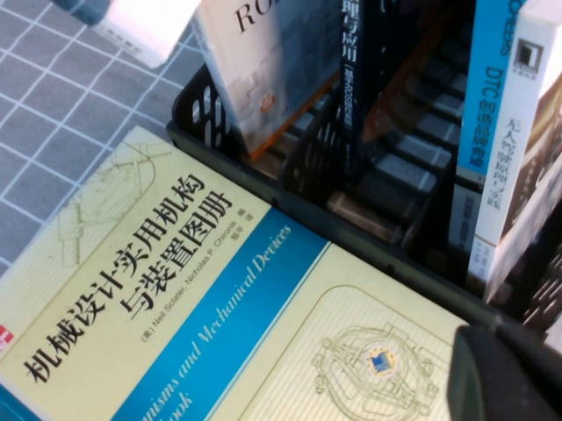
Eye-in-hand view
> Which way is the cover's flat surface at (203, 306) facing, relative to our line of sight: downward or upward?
upward
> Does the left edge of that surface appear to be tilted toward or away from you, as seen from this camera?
away from me
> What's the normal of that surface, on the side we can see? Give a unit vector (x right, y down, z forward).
[-0.08, -0.42, -0.90]
